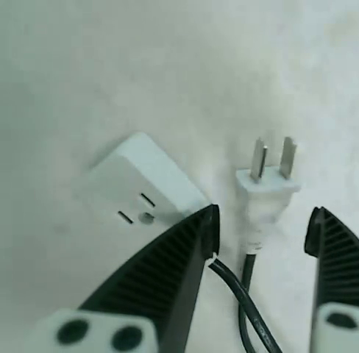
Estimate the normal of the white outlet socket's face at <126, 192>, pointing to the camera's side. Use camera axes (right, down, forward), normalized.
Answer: x=-0.35, y=0.47, z=-0.81
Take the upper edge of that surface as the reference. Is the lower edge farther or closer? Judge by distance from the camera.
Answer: farther
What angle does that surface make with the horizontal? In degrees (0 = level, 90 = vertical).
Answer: 10 deg
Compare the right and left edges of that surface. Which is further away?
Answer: the left edge
